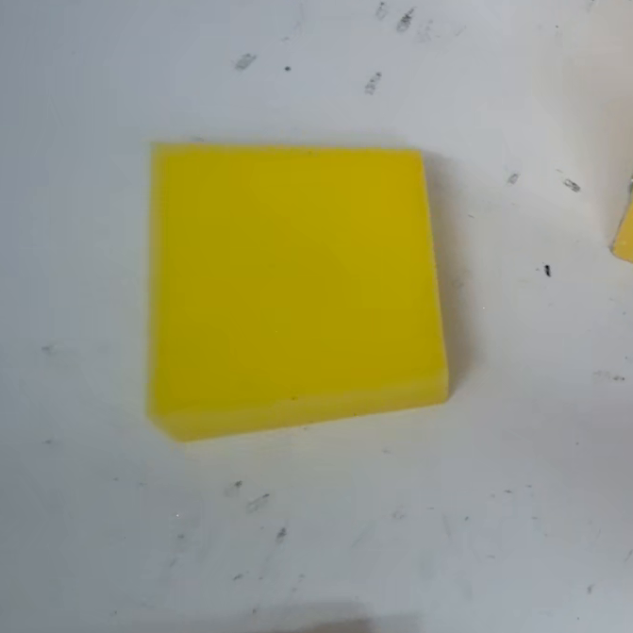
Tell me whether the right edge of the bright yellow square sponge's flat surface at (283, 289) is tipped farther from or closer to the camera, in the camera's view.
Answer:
Closer
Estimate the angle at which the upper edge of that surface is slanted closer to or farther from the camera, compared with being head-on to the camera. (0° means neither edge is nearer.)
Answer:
Farther by 27 deg
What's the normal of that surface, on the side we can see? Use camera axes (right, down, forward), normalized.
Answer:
x=-0.13, y=-0.41, z=-0.90
